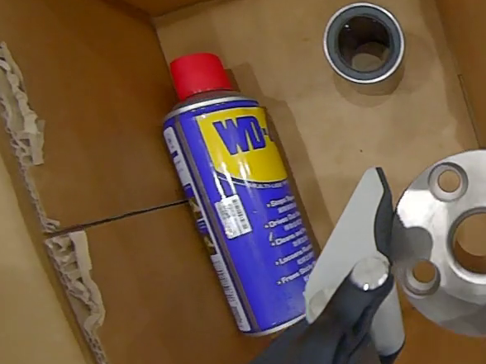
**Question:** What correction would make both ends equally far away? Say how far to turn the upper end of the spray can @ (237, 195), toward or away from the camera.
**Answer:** Turn it toward the camera by 1°

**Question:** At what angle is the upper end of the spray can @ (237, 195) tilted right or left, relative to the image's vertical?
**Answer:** Left by 18°

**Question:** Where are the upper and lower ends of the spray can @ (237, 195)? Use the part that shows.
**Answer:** (192, 54) and (283, 328)

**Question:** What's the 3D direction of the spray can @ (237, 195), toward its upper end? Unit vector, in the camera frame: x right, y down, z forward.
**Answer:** [-0.29, -0.96, 0.05]

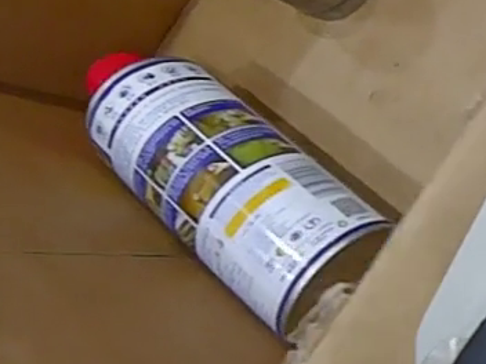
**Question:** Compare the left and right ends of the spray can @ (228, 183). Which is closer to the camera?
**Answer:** Right

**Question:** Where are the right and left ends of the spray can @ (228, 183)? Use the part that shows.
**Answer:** (344, 289) and (99, 59)

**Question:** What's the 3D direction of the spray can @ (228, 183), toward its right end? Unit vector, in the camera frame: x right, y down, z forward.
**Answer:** [0.52, 0.56, -0.64]

